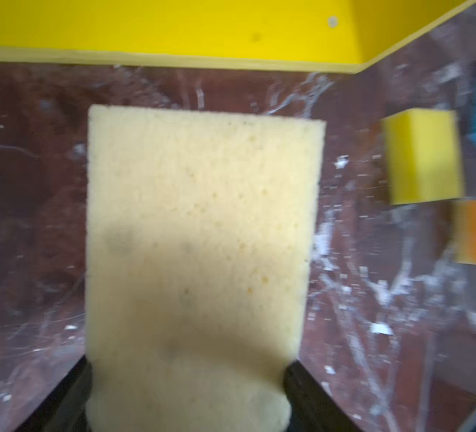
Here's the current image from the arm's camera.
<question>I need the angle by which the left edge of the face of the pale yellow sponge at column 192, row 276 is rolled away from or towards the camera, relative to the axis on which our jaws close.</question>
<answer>Away from the camera by 2°.</answer>
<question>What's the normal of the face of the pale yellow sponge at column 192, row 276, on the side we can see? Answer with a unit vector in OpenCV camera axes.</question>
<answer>[0.17, 0.07, -0.98]</answer>
